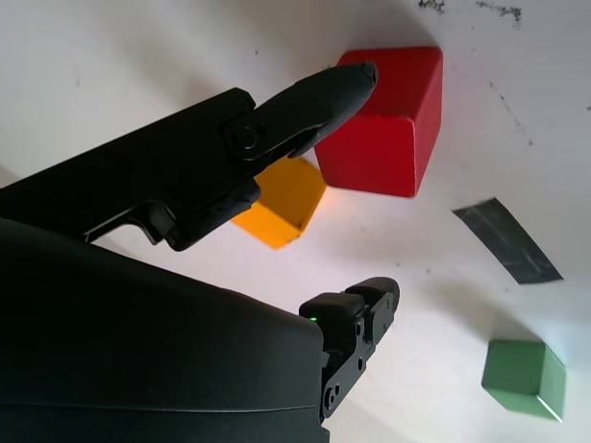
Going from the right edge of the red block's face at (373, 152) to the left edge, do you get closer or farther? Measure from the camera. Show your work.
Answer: Normal (right, down, forward): [-0.48, 0.76, -0.45]
Result: Farther.
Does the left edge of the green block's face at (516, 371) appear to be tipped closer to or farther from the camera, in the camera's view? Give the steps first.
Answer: Normal (right, down, forward): [-0.66, -0.55, -0.51]
Result: Farther.
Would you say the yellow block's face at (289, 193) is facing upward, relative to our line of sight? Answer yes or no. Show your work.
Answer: Normal (right, down, forward): [0.38, -0.35, -0.86]
Result: Yes.
